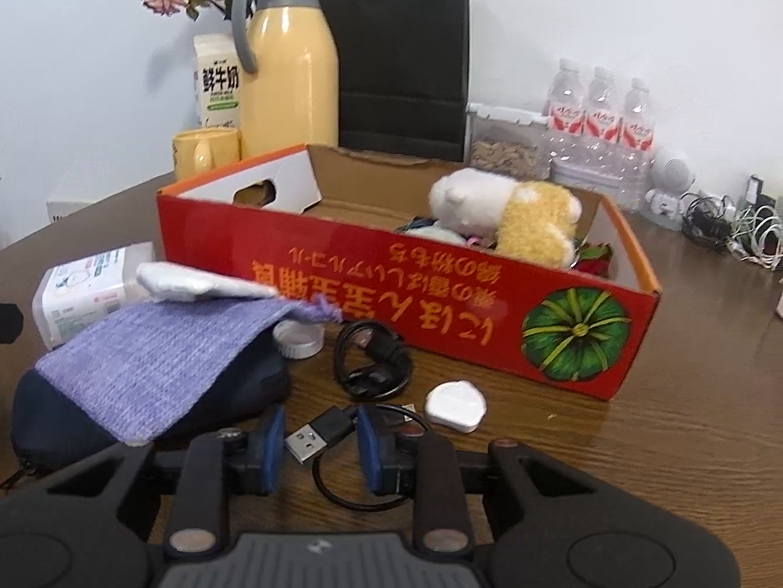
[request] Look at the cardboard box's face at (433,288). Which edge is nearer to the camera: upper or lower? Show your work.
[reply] Normal (right, down, forward): (-0.33, 0.47, -0.82)
Result: the upper edge
